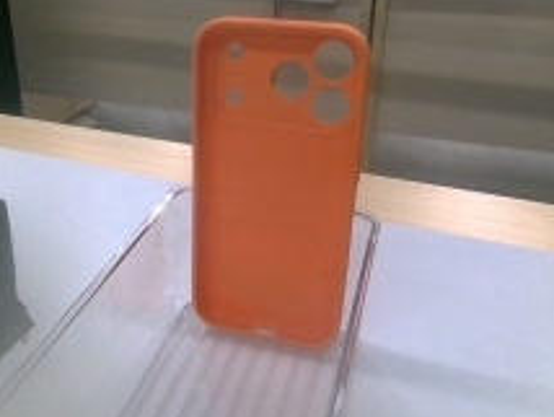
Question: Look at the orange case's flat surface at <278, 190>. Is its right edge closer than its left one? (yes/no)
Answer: yes

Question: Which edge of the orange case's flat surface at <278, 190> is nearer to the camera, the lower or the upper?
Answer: upper

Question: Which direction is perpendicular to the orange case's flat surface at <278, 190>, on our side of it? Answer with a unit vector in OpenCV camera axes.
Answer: (-0.19, 0.37, -0.91)

